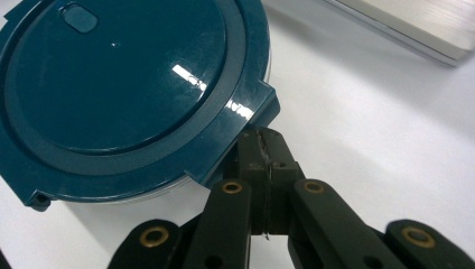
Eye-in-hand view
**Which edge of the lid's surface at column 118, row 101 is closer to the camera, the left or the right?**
right

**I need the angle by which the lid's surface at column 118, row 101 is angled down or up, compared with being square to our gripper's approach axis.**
up by 33 degrees

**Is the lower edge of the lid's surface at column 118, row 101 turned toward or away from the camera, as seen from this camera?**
toward

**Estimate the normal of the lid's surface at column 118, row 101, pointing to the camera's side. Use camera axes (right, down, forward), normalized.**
x=-0.08, y=-0.26, z=-0.96

